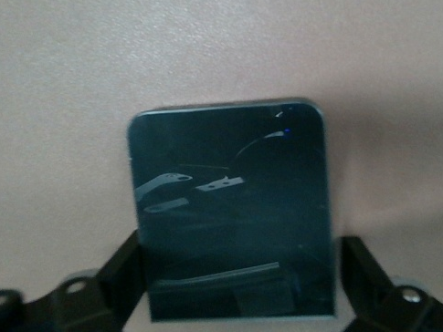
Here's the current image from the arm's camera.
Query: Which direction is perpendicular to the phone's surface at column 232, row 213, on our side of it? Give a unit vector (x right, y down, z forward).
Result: [-0.23, 0.18, -0.96]
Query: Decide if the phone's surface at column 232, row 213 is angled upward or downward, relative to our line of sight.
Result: Down
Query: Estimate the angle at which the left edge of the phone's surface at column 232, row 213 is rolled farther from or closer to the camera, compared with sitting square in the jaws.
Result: 5° farther
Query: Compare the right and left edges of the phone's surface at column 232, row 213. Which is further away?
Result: Left
